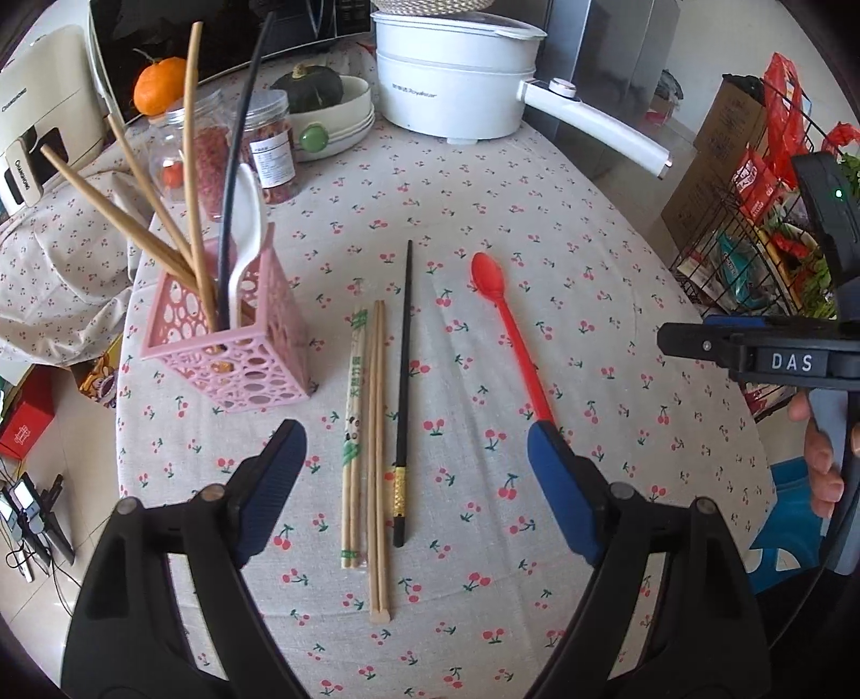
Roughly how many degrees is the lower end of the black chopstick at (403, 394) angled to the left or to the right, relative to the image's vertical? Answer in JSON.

{"direction": "left", "degrees": 2}

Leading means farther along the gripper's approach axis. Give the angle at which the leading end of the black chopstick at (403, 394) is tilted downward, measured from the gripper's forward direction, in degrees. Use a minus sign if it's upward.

-44

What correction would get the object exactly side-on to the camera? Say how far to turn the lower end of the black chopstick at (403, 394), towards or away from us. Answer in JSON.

{"turn": "away", "degrees": 26}

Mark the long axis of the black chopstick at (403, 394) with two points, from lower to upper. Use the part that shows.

(398, 547) and (410, 240)

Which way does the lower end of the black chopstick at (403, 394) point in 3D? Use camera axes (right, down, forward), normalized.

[0.00, 0.88, -0.47]

